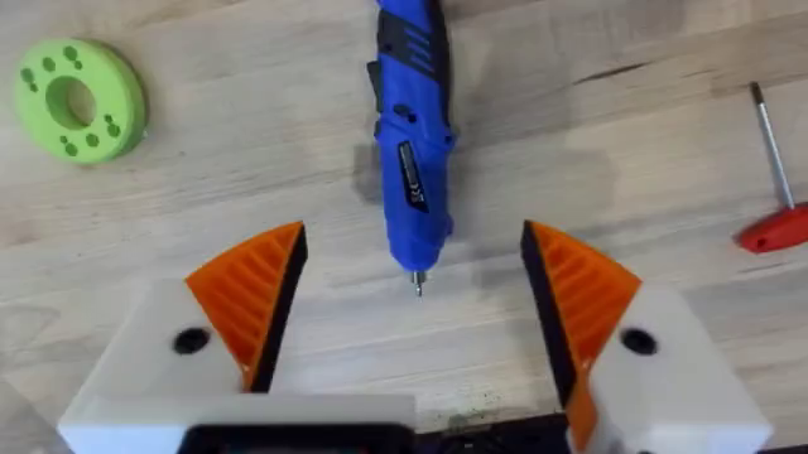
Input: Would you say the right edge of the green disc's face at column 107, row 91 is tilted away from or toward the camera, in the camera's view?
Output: Toward the camera.
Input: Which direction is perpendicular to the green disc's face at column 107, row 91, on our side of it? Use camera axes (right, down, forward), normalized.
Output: (-0.07, 0.29, -0.96)
